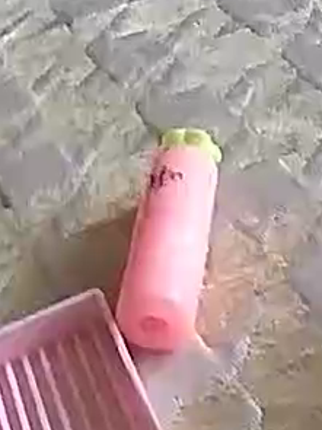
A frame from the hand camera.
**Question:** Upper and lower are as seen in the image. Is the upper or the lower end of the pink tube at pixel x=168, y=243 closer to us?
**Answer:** The lower end.

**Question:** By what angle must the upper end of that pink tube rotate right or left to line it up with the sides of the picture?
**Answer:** Turn it 10 degrees left.

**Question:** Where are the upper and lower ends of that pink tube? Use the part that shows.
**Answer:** x=190, y=128 and x=148, y=358

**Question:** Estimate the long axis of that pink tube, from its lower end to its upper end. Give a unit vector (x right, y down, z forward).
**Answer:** (0.14, -0.68, 0.72)

